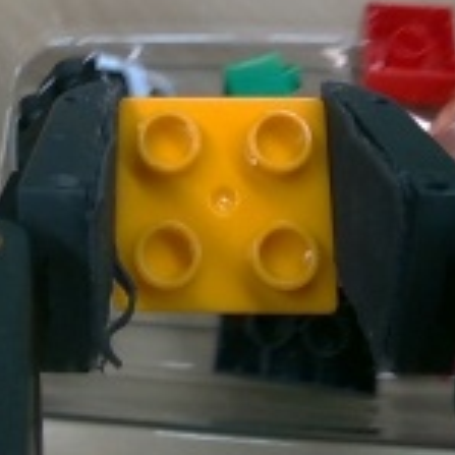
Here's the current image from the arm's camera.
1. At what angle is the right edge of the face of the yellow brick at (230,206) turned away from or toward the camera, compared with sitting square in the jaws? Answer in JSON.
{"direction": "toward", "degrees": 6}
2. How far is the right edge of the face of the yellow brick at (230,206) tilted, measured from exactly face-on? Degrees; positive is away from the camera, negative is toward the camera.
0
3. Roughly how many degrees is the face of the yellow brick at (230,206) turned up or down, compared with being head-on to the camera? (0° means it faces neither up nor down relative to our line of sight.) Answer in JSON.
{"direction": "up", "degrees": 3}
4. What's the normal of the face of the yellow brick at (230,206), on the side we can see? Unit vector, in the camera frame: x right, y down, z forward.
[0.00, -0.03, -1.00]
